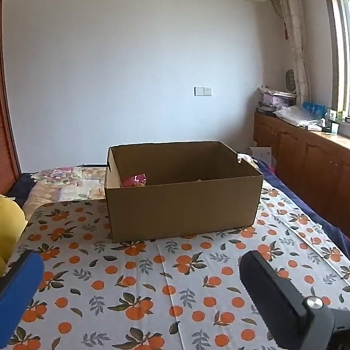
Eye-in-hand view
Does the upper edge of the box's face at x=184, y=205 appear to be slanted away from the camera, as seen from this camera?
nope
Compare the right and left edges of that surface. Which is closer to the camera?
the left edge
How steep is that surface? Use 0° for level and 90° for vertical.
87°
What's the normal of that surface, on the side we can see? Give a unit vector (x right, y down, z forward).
[0.23, 0.45, -0.86]
